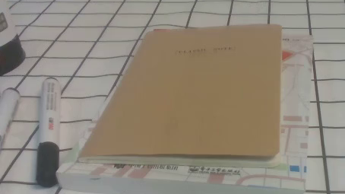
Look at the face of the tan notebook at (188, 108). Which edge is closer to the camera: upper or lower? Lower.
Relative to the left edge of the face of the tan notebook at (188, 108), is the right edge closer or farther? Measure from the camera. Closer.
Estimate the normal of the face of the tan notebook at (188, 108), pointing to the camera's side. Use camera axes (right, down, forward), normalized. [-0.14, -0.85, -0.51]
